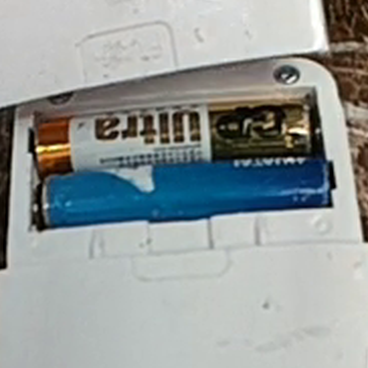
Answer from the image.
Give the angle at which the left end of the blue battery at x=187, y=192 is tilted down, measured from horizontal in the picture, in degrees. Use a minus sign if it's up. 5
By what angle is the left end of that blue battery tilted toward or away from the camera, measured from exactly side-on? 1 deg away
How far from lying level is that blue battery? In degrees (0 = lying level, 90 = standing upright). 3 deg
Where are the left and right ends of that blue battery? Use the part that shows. x=44, y=206 and x=331, y=183
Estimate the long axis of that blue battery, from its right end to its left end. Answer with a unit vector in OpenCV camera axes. x=-1.00, y=0.08, z=0.02
